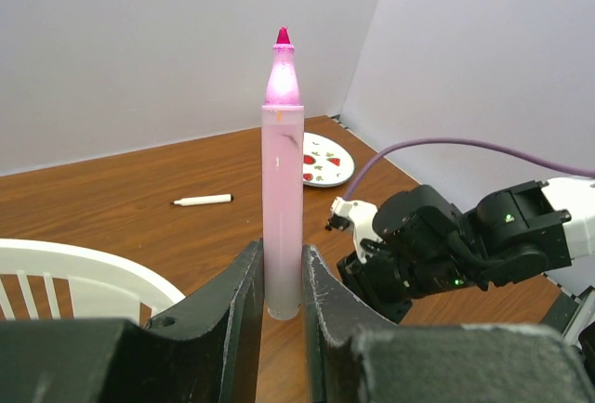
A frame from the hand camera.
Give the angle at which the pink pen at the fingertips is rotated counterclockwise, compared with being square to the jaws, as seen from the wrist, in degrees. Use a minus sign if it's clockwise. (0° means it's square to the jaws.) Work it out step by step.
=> Ends: upper (282, 27); lower (284, 319)
Axis, lower to upper (right, down, forward): x=0.00, y=-0.98, z=-0.21
Fingers: x=0.00, y=-0.76, z=0.65
Result: 0
